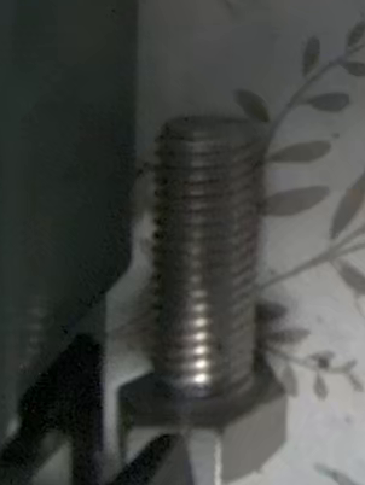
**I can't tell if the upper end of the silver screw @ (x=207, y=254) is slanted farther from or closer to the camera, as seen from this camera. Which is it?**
Closer.

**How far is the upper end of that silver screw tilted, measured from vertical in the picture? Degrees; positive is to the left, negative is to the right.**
-1

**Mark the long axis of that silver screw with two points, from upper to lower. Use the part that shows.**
(x=209, y=115) and (x=204, y=403)

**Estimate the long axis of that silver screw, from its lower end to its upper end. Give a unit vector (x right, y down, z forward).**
[-0.02, -0.97, -0.23]

